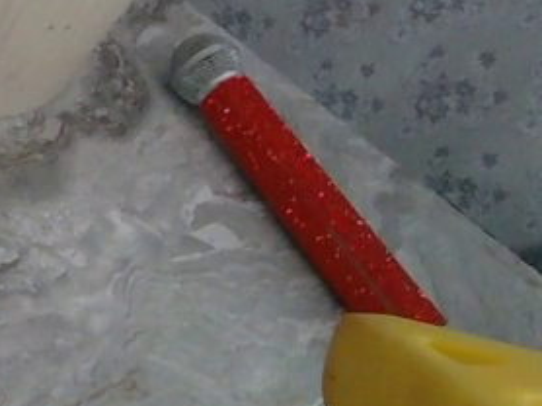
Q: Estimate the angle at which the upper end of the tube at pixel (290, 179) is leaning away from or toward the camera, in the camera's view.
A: 14 deg away
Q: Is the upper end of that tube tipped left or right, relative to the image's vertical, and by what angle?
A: 38 deg left
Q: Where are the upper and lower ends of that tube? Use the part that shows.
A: (181, 42) and (417, 339)
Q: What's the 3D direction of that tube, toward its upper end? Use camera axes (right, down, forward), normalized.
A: [-0.56, -0.80, 0.23]
